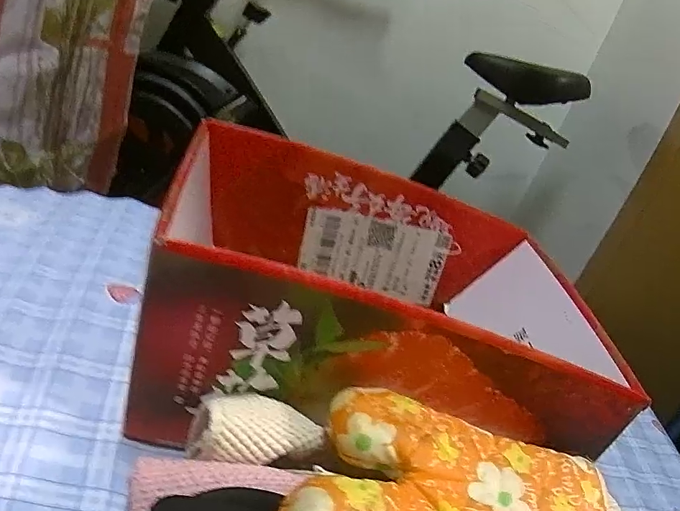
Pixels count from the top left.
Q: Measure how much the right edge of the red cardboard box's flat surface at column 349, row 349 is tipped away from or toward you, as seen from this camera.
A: Away from me by 8 deg
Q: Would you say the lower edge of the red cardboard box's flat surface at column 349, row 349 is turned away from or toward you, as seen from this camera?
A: Away from me
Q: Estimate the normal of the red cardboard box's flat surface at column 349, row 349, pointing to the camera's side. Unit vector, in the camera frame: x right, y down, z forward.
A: x=0.10, y=0.45, z=-0.89
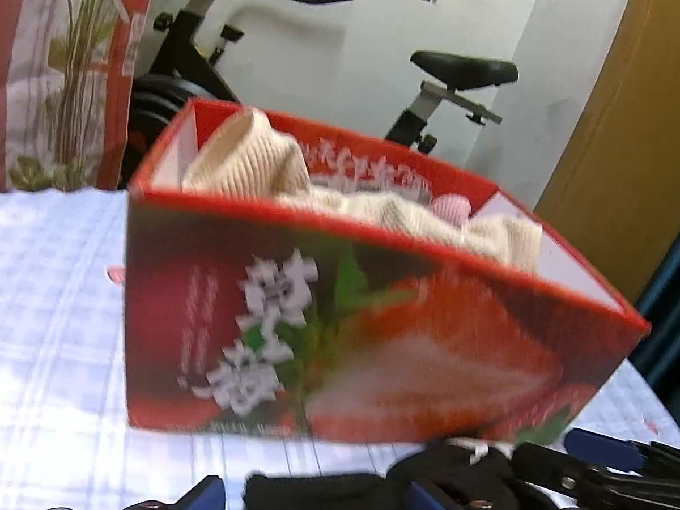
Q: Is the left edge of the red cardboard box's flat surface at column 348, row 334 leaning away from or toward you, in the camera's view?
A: Toward me
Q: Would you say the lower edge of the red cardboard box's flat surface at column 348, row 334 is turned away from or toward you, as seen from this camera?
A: Away from me
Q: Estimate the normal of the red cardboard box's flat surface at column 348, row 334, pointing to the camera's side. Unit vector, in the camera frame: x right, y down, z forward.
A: x=0.20, y=0.48, z=-0.85
